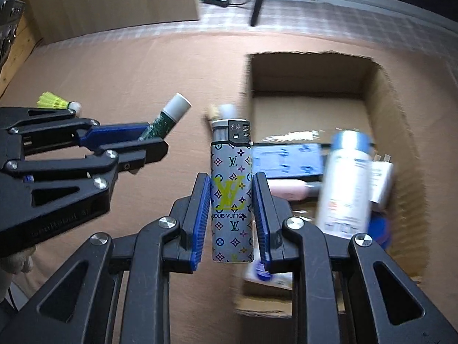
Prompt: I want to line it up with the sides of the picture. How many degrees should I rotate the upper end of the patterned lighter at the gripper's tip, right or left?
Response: 0°

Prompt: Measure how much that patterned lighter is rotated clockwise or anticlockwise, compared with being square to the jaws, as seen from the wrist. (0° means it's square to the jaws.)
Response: 1° anticlockwise

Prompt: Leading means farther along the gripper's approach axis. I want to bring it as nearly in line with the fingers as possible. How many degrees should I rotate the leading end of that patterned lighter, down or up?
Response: Turn it 54° down

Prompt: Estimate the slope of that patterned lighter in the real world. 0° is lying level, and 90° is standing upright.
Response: 13°

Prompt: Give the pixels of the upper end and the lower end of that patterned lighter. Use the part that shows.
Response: (230, 118) and (231, 263)

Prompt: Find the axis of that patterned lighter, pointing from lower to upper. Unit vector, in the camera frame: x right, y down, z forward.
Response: [0.00, -0.99, 0.14]

